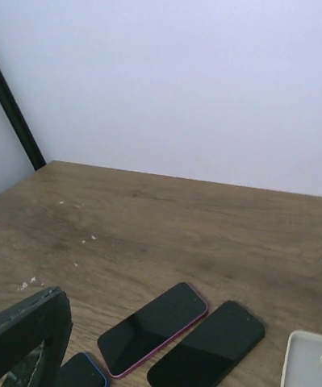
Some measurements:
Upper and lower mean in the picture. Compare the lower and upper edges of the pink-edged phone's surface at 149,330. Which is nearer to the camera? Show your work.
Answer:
Normal (right, down, forward): [-0.24, -0.81, -0.53]
Result: lower
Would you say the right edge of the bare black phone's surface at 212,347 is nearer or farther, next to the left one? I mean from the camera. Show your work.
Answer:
Normal (right, down, forward): [-0.25, -0.81, -0.53]
Result: nearer
